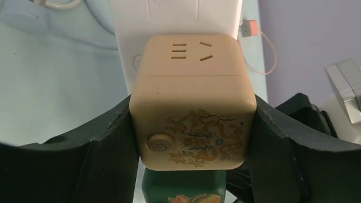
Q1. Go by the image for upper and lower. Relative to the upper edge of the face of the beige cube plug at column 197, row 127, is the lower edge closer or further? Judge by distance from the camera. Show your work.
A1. Normal (right, down, forward): (-0.04, 0.59, -0.81)
Result: further

